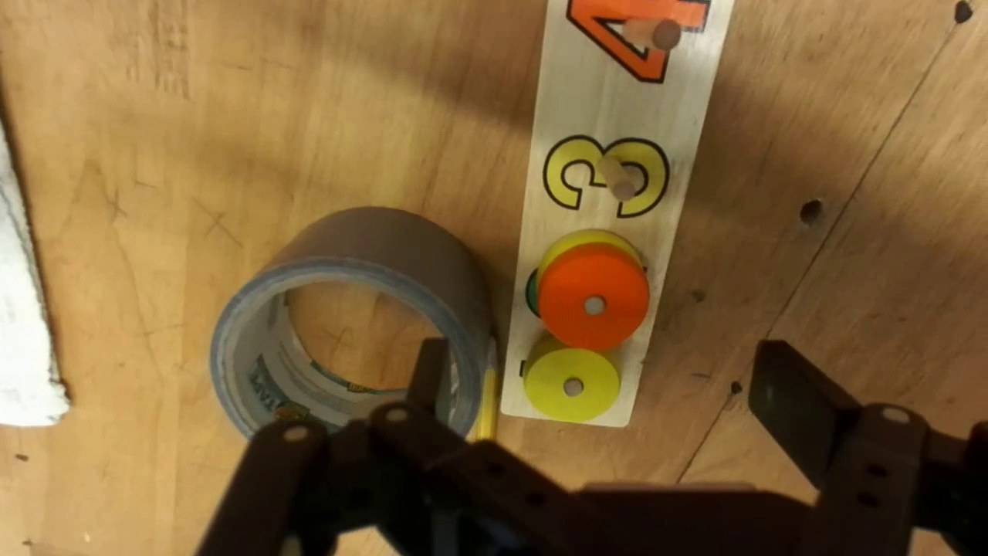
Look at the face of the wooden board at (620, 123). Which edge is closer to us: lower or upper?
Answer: upper
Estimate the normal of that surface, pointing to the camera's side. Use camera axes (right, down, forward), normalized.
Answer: x=-0.07, y=0.40, z=-0.91
